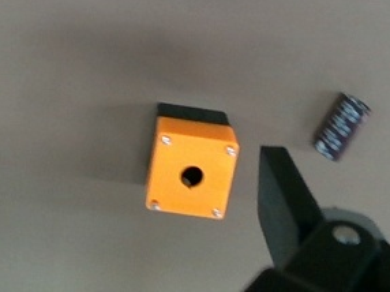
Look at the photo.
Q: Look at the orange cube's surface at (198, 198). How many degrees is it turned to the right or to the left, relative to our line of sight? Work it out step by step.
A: Normal (right, down, forward): (0.08, 0.46, -0.88)
Result: to the right by 6 degrees
